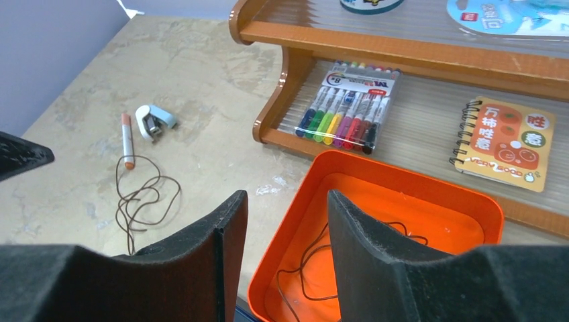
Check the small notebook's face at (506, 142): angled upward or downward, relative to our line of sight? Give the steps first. Normal (right, down, forward): [-0.21, -0.51, -0.83]
Result: up
